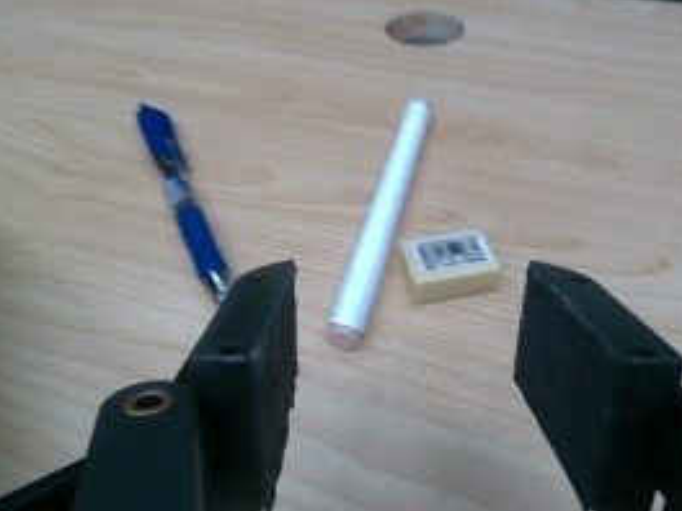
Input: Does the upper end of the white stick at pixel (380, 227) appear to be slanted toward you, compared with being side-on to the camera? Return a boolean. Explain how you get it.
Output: Ends: upper (421, 100); lower (340, 347)
Axis, lower to upper (right, down, forward): [0.26, -0.69, 0.67]
Result: false
